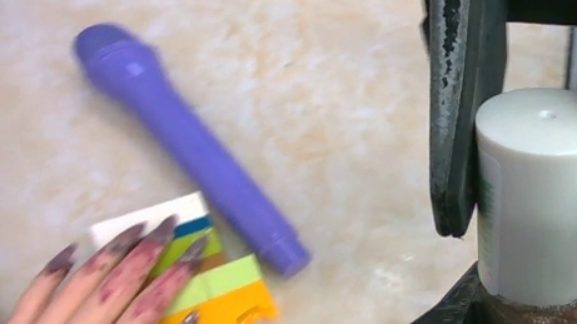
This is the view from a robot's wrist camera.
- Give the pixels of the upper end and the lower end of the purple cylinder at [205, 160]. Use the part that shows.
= [87, 28] and [302, 269]
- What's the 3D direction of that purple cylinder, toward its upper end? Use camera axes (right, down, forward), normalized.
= (-0.58, -0.70, 0.40)
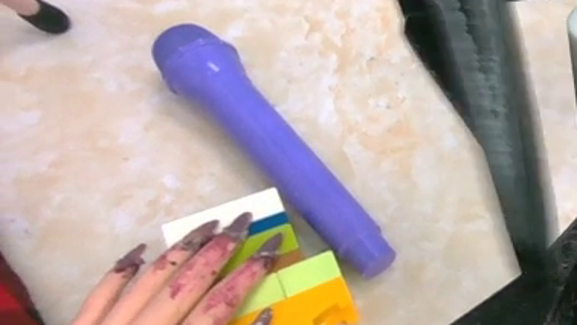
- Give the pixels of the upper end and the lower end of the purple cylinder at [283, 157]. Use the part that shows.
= [166, 29] and [386, 268]
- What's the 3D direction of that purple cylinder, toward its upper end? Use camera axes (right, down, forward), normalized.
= (-0.54, -0.66, 0.51)
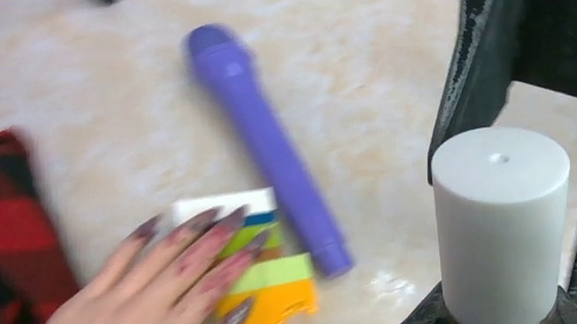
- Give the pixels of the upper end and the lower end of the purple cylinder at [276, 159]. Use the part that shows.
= [200, 26] and [341, 273]
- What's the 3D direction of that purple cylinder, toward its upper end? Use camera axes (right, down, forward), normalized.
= (-0.42, -0.81, 0.42)
